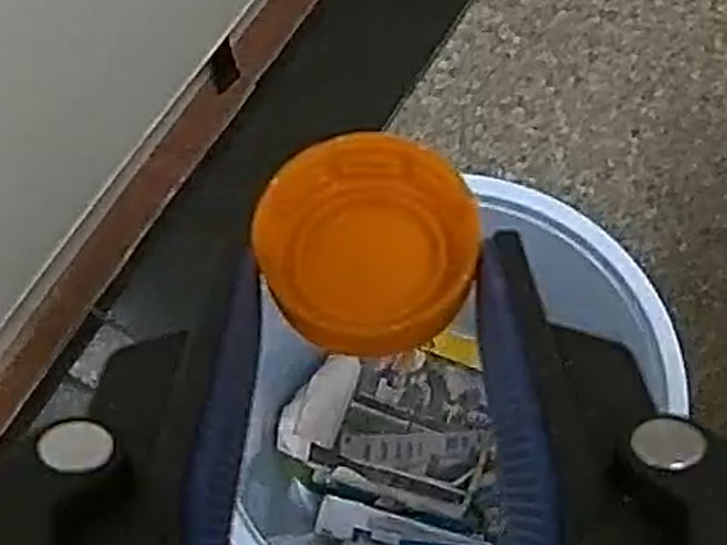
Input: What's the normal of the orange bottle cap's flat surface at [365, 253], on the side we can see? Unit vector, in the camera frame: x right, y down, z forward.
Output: (-0.05, -0.30, -0.95)
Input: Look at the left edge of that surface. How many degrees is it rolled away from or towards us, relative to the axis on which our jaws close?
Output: 4° away from us
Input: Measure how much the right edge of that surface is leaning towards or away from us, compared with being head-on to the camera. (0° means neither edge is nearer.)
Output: 3° towards us
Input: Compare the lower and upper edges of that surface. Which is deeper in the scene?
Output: the upper edge
